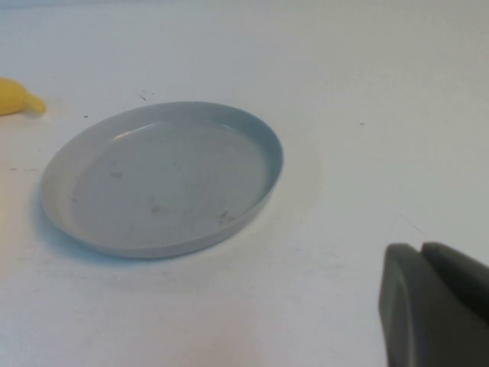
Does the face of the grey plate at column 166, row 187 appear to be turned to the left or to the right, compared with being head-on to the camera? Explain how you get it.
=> Normal (right, down, forward): [-0.09, -0.76, -0.65]
Result: To the left
